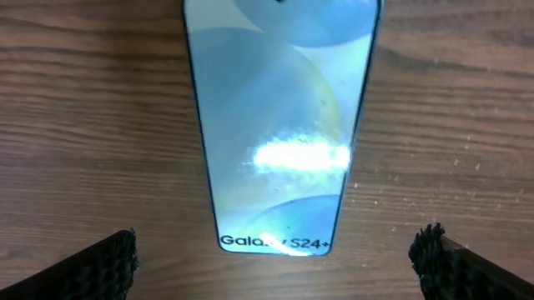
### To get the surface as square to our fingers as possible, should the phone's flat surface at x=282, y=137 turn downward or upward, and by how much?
Turn it 8° upward.

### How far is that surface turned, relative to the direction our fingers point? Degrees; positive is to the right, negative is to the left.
-4

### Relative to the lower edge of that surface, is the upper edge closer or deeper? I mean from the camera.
Closer.

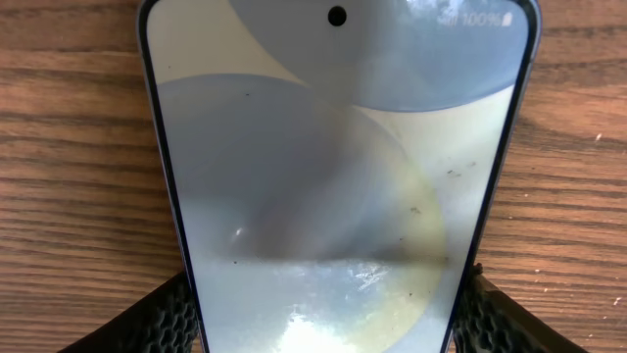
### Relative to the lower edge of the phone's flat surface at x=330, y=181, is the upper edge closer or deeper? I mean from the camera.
Closer.

